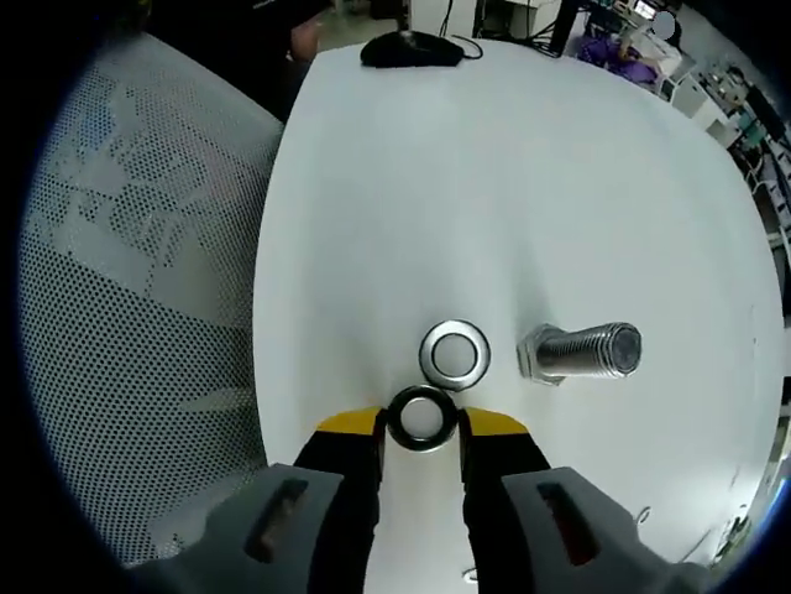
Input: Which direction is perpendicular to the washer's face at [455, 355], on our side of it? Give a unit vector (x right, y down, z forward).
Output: x=-0.09, y=-0.22, z=-0.97
